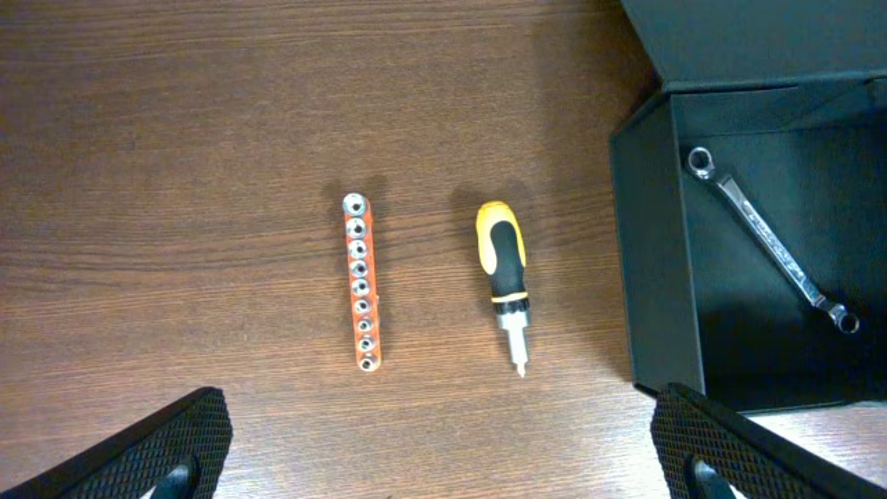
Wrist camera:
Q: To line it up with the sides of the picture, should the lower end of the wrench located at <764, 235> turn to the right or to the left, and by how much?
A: Turn it 39 deg left
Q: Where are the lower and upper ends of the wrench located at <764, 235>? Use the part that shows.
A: <847, 335> and <694, 148>
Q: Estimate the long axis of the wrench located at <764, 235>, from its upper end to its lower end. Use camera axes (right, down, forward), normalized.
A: x=0.62, y=0.79, z=-0.05
